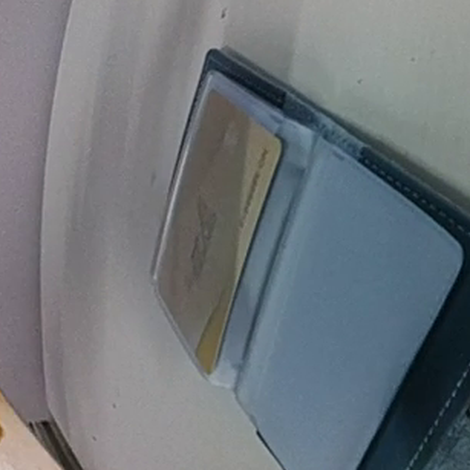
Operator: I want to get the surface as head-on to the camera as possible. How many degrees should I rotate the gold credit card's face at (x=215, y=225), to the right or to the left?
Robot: turn it 62° right
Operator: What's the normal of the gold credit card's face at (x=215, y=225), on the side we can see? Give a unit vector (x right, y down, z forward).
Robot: (-0.86, -0.02, -0.50)
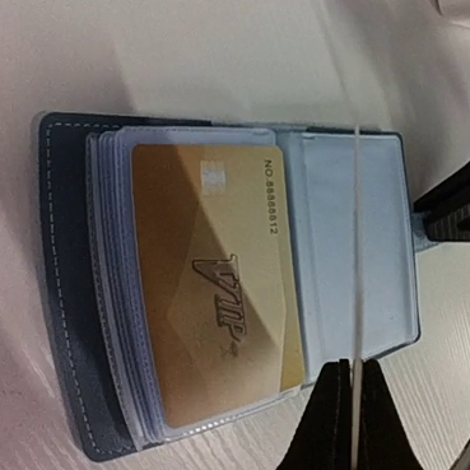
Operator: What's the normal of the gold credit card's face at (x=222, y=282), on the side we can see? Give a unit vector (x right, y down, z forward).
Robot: (0.52, 0.00, -0.85)
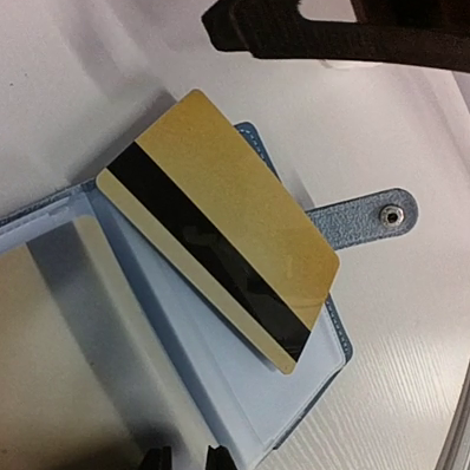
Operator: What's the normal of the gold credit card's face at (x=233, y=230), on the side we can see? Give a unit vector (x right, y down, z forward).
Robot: (0.63, -0.21, -0.75)
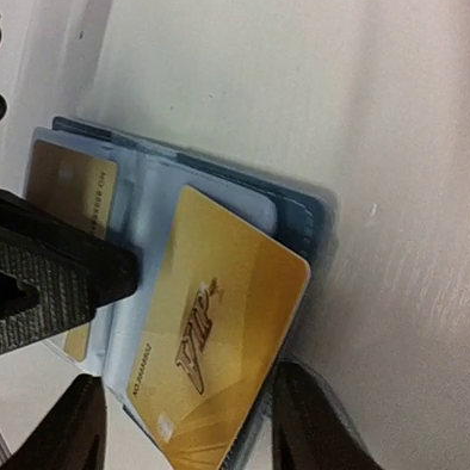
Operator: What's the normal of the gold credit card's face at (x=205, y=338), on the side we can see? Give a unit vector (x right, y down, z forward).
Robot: (-0.66, 0.00, -0.75)
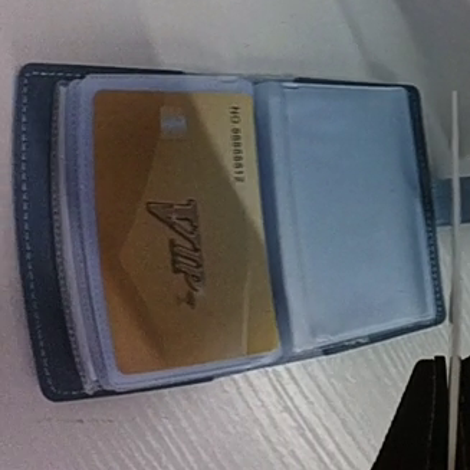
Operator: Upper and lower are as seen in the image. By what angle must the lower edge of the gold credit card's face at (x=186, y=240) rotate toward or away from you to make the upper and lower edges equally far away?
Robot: 0°
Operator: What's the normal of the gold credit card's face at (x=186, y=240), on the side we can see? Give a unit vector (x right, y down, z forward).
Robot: (0.27, -0.01, -0.96)
